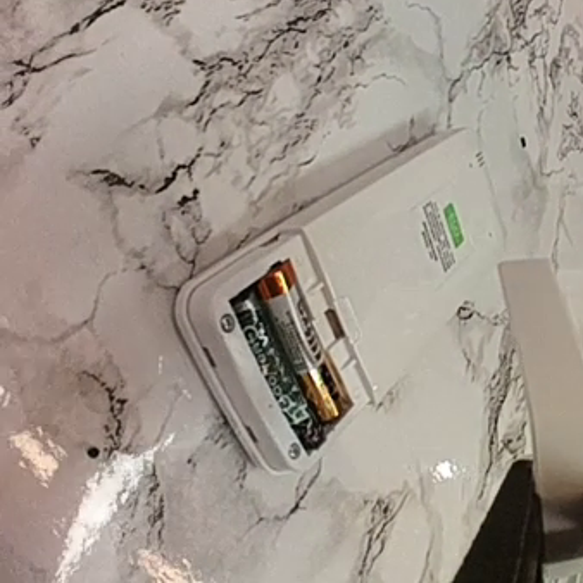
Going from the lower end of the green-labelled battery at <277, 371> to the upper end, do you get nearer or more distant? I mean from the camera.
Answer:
nearer
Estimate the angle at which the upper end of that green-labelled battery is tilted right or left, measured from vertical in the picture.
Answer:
left by 26 deg
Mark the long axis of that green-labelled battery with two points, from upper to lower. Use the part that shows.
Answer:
<241, 293> and <317, 447>
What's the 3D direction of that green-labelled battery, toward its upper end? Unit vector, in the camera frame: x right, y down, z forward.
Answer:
(-0.36, -0.87, -0.33)
